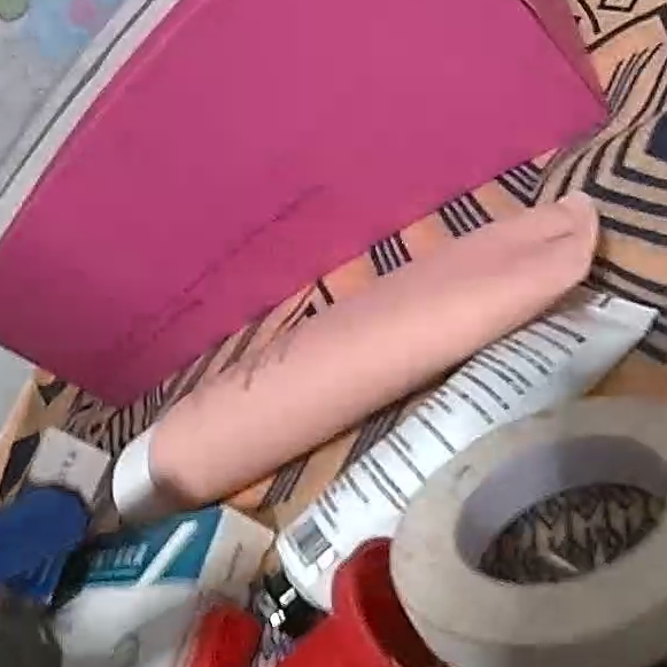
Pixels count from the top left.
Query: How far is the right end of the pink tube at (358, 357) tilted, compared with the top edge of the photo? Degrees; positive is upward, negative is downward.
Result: 30
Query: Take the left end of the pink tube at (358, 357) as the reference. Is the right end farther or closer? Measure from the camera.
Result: closer
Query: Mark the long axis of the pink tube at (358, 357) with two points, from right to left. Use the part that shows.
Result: (606, 224) and (116, 507)
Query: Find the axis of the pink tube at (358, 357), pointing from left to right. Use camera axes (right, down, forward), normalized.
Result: [0.76, -0.48, -0.44]
